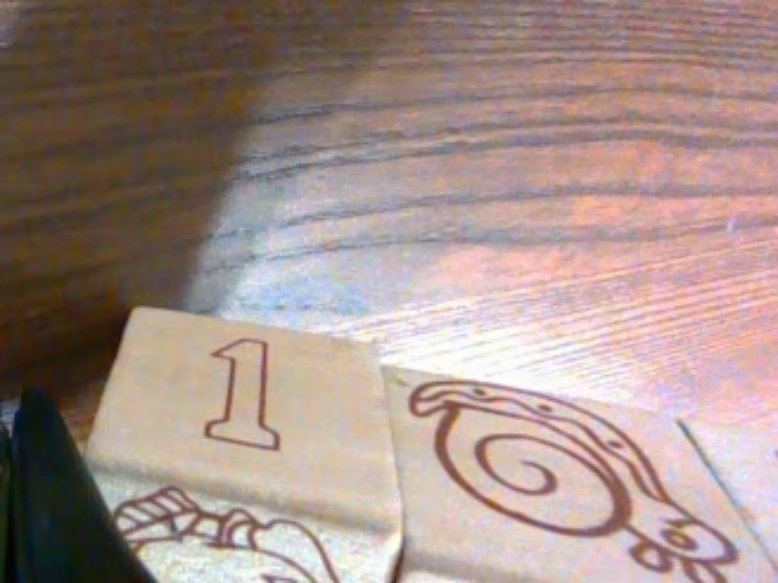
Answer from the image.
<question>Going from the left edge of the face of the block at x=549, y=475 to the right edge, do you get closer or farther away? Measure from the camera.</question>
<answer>farther away</answer>
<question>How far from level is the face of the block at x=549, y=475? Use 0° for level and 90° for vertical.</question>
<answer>87°</answer>
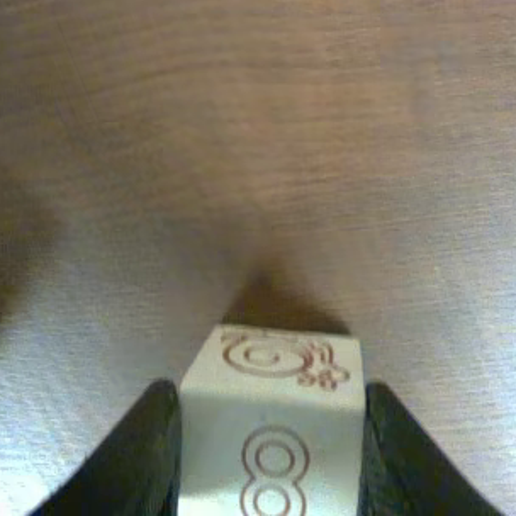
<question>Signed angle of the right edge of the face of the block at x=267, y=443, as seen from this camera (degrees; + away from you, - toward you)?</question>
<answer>1</answer>
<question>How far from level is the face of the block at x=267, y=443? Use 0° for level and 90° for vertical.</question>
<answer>11°</answer>
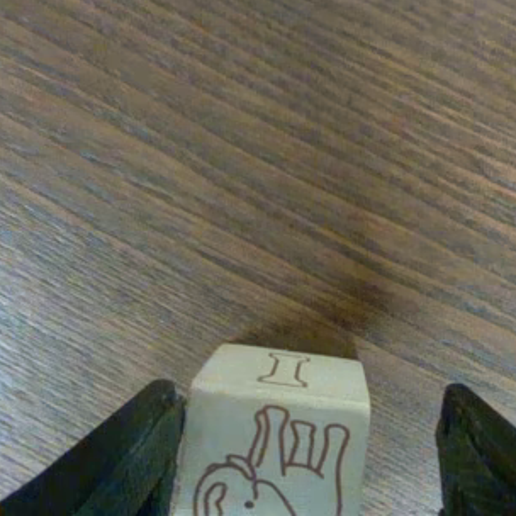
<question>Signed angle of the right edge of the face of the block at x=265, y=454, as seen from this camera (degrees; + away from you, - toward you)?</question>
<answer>-5</answer>
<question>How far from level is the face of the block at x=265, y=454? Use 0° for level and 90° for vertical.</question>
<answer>10°</answer>
